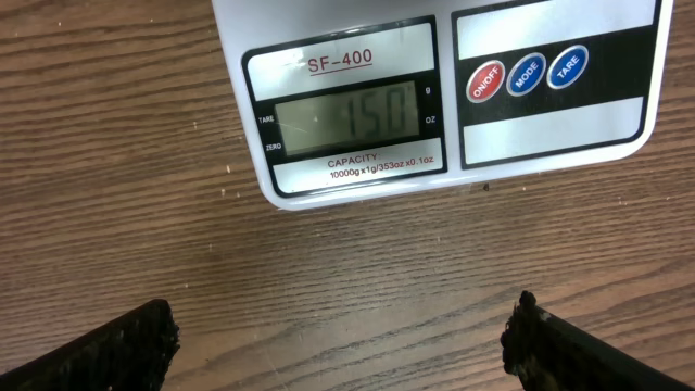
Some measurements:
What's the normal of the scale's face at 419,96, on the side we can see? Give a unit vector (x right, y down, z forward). [-0.02, 0.35, -0.94]
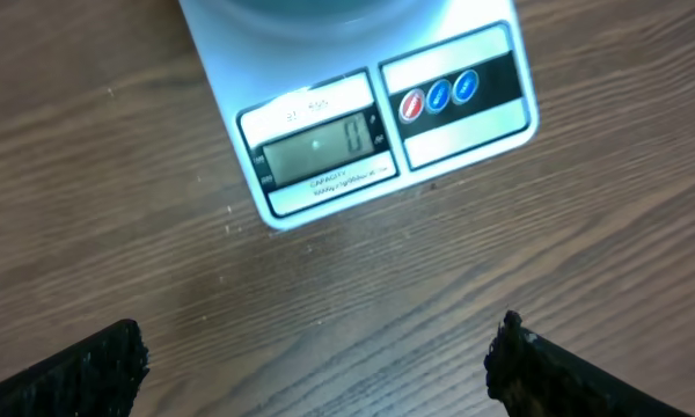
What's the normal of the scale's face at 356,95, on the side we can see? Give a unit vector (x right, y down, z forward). [0.14, 0.16, -0.98]
